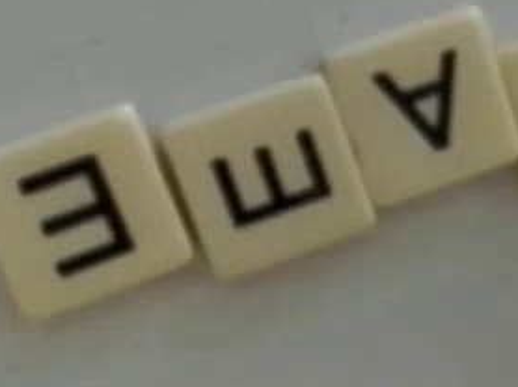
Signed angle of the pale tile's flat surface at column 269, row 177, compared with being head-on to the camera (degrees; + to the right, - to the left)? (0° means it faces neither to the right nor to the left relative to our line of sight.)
4

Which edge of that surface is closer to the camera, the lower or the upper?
upper

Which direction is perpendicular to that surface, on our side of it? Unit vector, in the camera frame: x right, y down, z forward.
(0.07, 0.15, -0.99)

